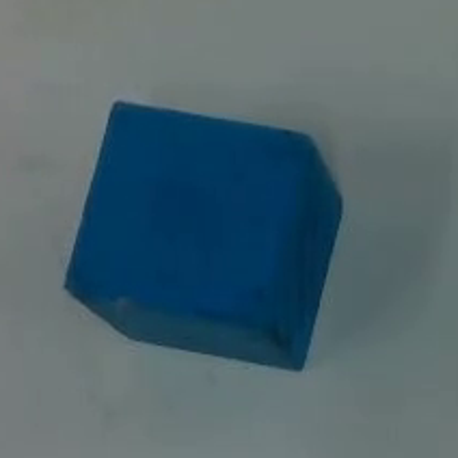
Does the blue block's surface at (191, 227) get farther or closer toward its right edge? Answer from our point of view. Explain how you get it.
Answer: Normal (right, down, forward): [-0.23, -0.32, -0.92]
Result: Closer
